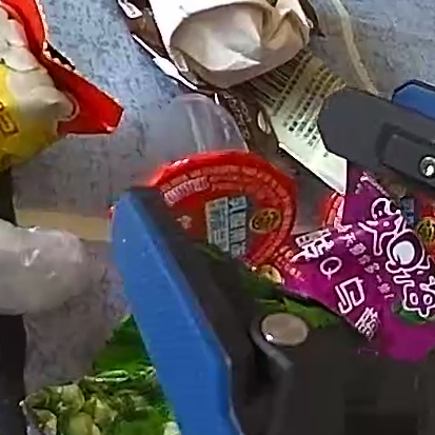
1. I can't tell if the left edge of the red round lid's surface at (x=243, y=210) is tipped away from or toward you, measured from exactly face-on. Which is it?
Toward
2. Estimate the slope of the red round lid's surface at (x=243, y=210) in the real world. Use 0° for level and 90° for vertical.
66 degrees
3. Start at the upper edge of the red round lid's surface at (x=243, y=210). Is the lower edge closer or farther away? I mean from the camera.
Farther away
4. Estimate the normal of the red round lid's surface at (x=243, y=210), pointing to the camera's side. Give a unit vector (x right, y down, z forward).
x=0.27, y=0.61, z=-0.74
